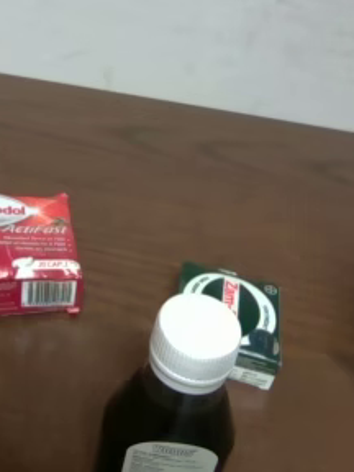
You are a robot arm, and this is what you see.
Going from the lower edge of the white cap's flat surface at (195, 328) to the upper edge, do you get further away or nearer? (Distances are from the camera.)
further away
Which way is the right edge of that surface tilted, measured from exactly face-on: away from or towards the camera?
away
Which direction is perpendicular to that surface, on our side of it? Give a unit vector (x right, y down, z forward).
x=0.22, y=-0.74, z=-0.64
